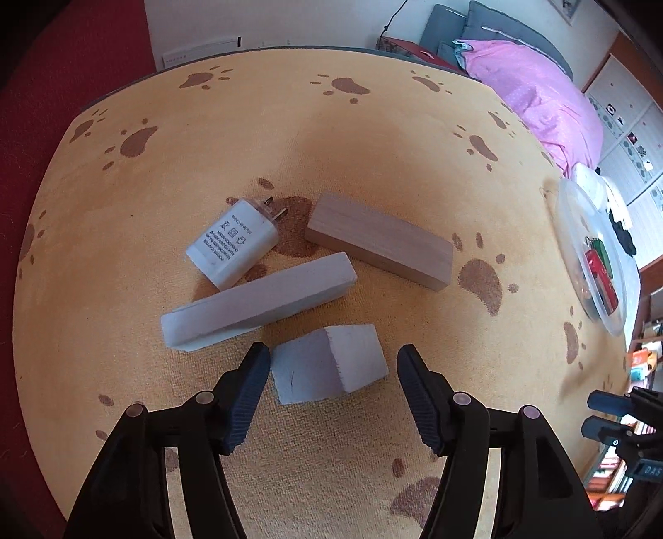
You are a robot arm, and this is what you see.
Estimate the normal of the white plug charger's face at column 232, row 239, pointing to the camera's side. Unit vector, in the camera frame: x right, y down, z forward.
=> (0.16, -0.34, -0.93)
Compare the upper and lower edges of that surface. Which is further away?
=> upper
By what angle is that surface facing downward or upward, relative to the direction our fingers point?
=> up by 33 degrees
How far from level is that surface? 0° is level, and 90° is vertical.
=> 2 degrees
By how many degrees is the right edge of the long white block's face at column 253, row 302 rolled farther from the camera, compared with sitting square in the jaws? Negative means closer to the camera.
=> 11
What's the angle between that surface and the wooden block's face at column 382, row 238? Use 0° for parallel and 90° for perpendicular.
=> 3 degrees
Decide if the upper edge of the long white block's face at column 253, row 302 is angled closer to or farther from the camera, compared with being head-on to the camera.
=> farther
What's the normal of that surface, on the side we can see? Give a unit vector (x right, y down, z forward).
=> (0.19, -0.28, -0.94)
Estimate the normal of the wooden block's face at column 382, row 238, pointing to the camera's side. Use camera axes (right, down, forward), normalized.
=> (0.17, -0.33, -0.93)
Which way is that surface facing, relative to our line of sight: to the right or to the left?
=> right
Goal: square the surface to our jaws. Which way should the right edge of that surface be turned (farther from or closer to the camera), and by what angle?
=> turn it closer to the camera by 9 degrees
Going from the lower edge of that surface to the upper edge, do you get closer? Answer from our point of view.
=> no
